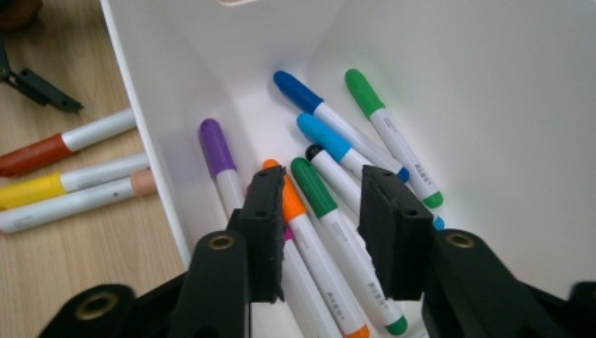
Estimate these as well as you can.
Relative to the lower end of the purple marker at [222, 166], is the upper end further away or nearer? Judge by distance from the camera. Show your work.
Ends: upper [204, 119]; lower [239, 212]
Axis, lower to upper (right, down, forward): (-0.38, -0.90, 0.22)
Result: Further away.
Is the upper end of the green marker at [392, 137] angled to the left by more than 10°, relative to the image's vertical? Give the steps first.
Ends: upper [348, 70]; lower [438, 206]
Result: Yes.
